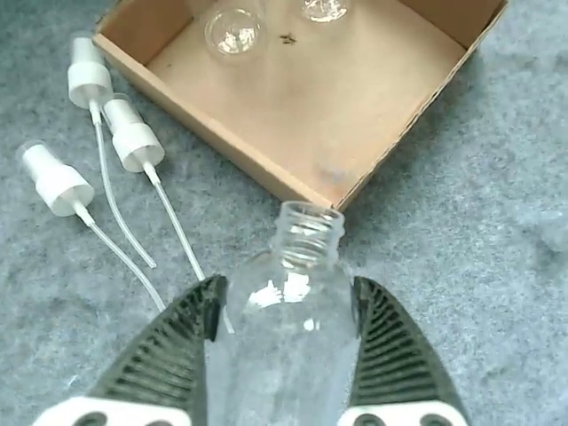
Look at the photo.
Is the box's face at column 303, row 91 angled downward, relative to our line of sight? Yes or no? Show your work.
Normal (right, down, forward): x=-0.04, y=-0.26, z=-0.96
Result: no
